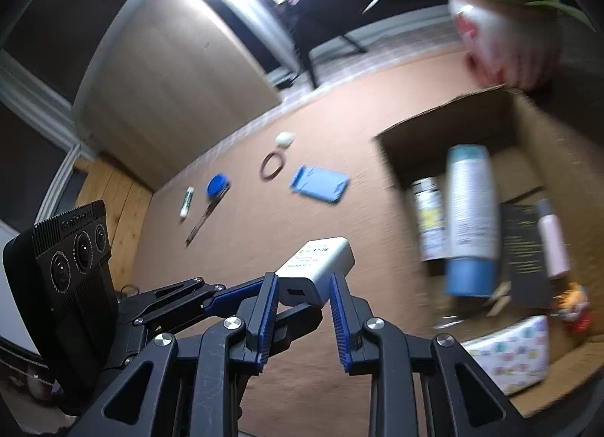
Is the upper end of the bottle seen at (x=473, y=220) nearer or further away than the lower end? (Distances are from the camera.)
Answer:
further away
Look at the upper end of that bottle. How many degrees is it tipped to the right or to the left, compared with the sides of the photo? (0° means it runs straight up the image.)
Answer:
2 deg left
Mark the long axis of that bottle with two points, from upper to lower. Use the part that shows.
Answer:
(x=464, y=144) and (x=470, y=296)
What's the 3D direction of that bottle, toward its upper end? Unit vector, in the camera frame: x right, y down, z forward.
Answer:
(0.23, -0.92, 0.31)
